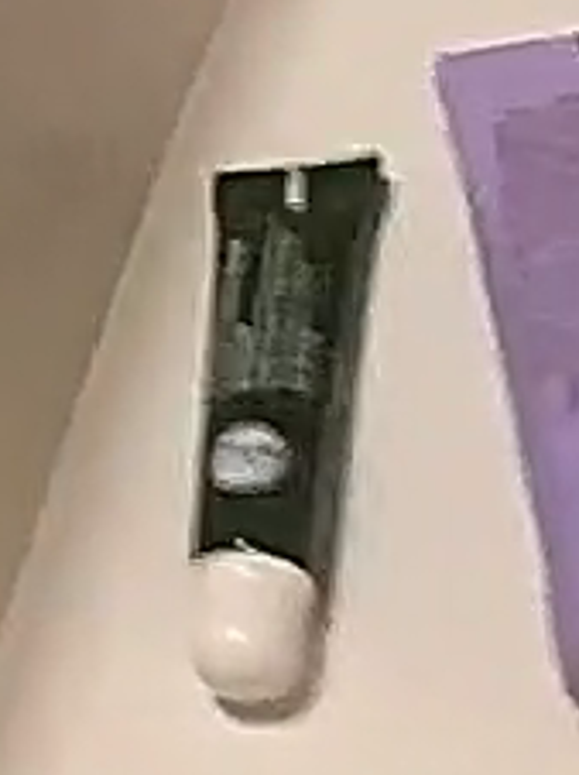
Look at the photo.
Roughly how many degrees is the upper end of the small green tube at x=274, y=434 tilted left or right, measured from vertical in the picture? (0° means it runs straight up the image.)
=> Right by 6°
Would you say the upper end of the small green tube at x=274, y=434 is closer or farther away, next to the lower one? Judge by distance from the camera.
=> Farther away
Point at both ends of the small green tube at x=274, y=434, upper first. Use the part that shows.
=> x=305, y=148 and x=246, y=720
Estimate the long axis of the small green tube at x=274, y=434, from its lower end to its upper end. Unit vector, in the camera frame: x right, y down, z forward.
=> [0.09, -0.81, 0.59]
